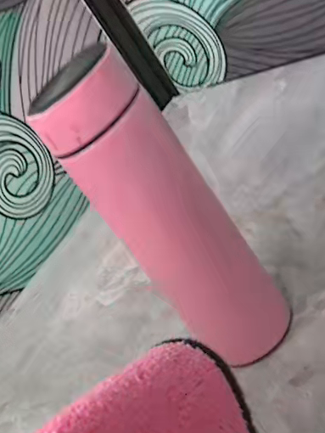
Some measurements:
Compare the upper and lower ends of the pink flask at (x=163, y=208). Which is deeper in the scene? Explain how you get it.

Ends: upper (x=67, y=63); lower (x=262, y=357)
Axis, lower to upper (right, down, forward): (-0.52, -0.73, -0.45)
Result: the lower end

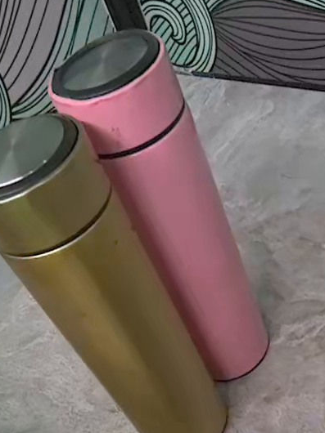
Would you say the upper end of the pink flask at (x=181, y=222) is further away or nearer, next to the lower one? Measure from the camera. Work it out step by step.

Ends: upper (x=99, y=39); lower (x=248, y=371)
Axis, lower to upper (right, down, forward): (-0.38, -0.74, -0.55)
Result: nearer

